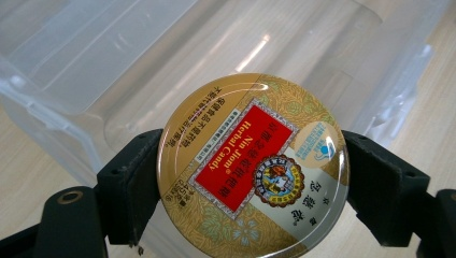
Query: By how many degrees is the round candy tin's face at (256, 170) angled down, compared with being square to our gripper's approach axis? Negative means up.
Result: -28
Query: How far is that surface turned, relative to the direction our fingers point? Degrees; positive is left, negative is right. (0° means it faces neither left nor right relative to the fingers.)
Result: 0
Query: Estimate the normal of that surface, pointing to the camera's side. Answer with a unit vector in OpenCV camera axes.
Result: (0.00, -0.18, -0.98)
